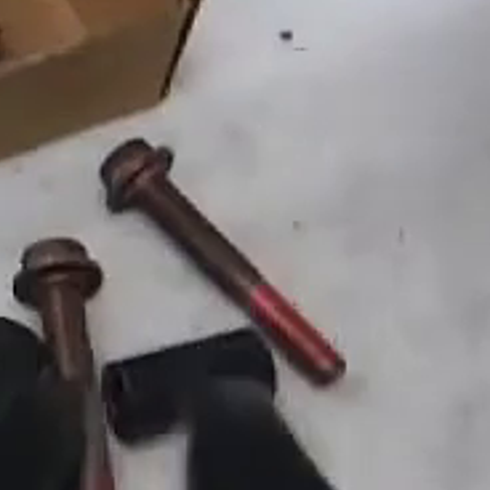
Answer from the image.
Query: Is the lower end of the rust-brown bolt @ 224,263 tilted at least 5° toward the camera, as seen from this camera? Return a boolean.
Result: True
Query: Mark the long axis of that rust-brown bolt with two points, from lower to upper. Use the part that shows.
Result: 338,378 and 114,151
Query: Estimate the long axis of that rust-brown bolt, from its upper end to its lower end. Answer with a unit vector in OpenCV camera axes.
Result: x=0.68, y=0.68, z=-0.28
